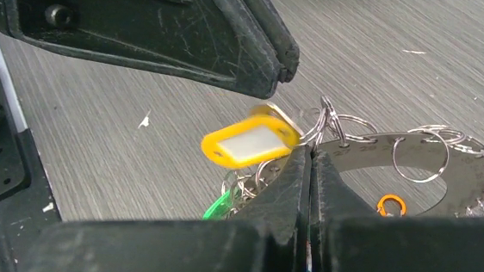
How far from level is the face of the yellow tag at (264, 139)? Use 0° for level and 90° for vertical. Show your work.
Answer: Normal (right, down, forward): [-0.20, -0.28, -0.94]
Up: [-0.22, -0.52, -0.83]
Result: 15°.
